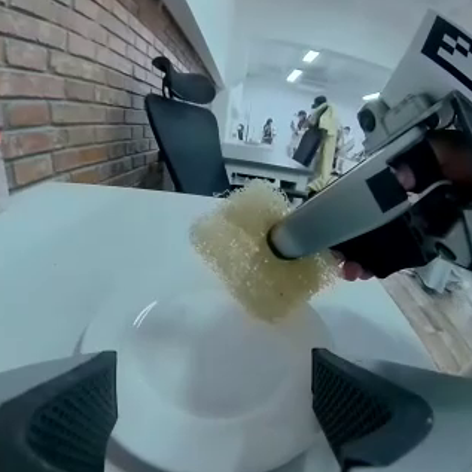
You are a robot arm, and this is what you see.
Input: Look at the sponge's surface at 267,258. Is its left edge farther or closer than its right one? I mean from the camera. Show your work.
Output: Normal (right, down, forward): x=0.15, y=-0.07, z=-0.99
Result: Closer.
